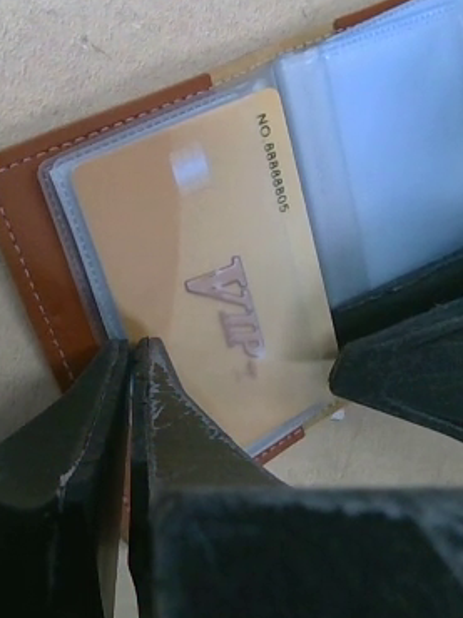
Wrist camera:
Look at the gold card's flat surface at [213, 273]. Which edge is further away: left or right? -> the right edge
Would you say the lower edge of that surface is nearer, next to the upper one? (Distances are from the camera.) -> no
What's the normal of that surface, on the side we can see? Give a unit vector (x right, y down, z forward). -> x=0.50, y=0.26, z=-0.82
